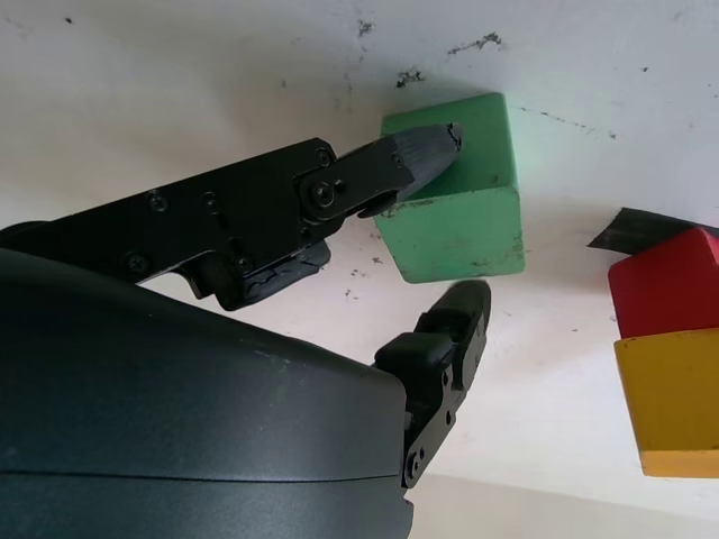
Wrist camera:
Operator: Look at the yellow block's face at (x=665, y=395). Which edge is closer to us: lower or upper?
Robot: Lower
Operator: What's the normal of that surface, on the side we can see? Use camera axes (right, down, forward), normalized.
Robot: x=-0.55, y=-0.53, z=-0.64
